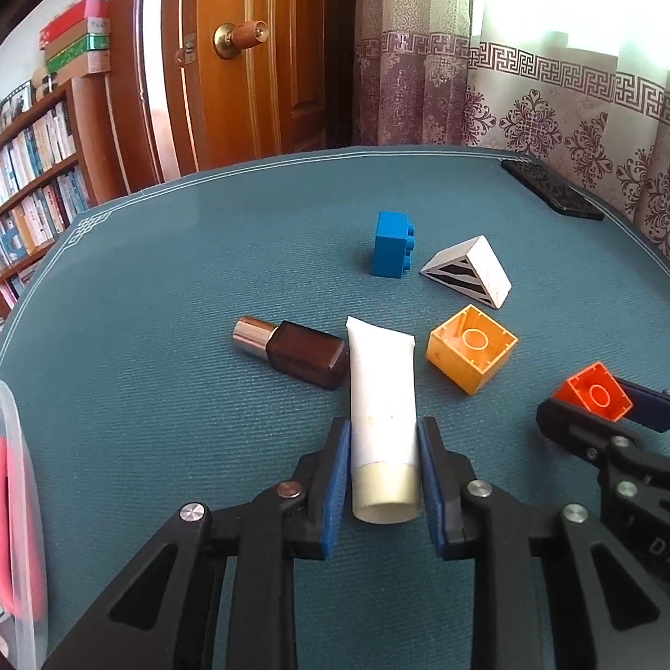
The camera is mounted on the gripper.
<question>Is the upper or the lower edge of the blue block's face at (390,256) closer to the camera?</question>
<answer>Upper</answer>
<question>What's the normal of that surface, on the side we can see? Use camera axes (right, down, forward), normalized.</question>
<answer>x=-0.19, y=0.76, z=-0.62</answer>
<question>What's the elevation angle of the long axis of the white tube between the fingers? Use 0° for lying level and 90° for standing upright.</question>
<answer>5 degrees</answer>
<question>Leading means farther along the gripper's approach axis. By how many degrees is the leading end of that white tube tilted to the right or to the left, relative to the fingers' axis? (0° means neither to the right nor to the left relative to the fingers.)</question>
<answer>Left by 3 degrees</answer>
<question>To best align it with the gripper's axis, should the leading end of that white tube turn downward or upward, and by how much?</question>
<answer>Turn it down by 30 degrees</answer>
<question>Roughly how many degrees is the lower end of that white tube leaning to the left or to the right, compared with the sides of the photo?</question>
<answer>Right by 3 degrees</answer>
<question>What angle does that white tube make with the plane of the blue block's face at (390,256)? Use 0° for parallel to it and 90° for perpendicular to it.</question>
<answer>80 degrees</answer>
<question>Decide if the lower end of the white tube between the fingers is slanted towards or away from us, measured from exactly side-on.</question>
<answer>Towards</answer>
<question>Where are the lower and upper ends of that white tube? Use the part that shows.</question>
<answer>(389,524) and (377,315)</answer>
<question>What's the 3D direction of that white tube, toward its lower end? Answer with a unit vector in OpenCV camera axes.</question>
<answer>x=-0.06, y=0.68, z=-0.73</answer>
